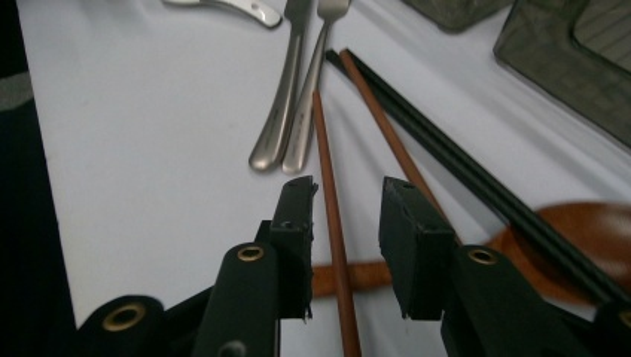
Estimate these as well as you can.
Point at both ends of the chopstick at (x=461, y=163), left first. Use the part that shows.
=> (x=341, y=56) and (x=620, y=306)
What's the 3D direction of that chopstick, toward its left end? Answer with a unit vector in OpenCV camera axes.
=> [-0.50, -0.69, 0.53]
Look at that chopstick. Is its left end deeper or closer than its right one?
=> deeper
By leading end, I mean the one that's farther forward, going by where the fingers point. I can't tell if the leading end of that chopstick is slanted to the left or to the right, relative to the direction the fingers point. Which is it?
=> to the left
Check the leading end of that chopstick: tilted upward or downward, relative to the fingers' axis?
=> upward
